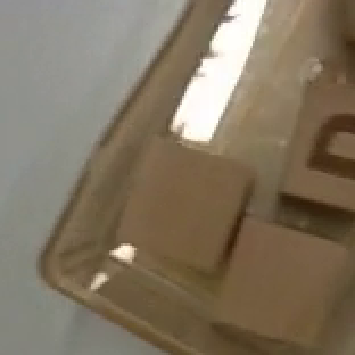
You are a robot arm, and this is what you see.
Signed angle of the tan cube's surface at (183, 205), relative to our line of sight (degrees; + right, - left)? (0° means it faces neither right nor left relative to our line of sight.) -3
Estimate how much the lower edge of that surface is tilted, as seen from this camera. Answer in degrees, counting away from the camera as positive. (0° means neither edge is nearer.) 3
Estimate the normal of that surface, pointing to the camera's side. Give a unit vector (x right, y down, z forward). x=-0.05, y=0.01, z=-1.00
